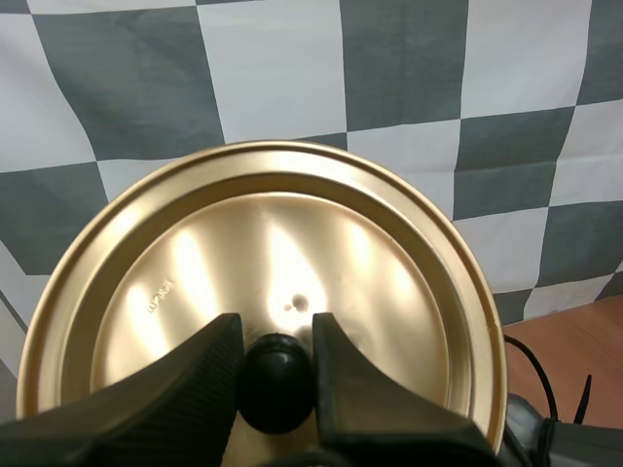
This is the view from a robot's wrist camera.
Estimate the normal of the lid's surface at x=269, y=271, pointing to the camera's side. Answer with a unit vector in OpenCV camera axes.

x=0.07, y=-0.18, z=-0.98

